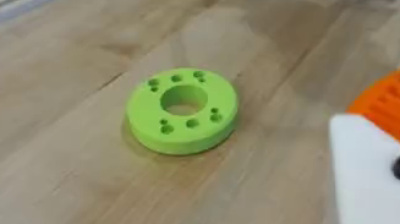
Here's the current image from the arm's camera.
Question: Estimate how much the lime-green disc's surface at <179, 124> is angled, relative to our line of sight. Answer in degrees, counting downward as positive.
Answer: -44

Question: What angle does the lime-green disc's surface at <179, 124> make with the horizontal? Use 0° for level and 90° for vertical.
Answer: 0 deg

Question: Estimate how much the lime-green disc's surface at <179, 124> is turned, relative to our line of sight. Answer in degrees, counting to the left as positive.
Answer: 6

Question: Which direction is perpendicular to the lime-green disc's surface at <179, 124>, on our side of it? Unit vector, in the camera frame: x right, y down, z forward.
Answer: (-0.04, -0.71, -0.71)

